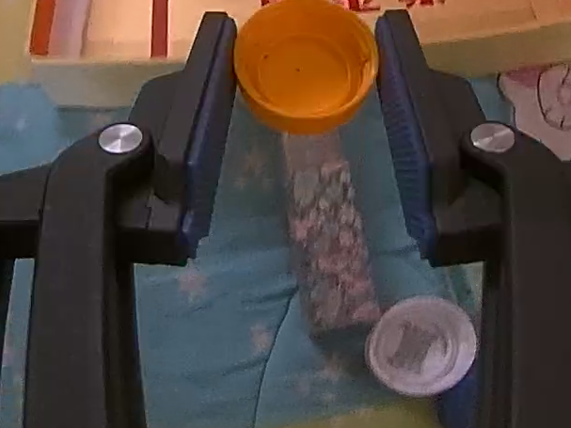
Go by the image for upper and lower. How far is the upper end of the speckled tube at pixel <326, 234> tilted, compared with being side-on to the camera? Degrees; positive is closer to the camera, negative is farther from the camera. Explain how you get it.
Ends: upper <308, 131>; lower <344, 335>
Axis, lower to upper (right, down, forward): x=-0.12, y=-0.95, z=0.27
Result: -14

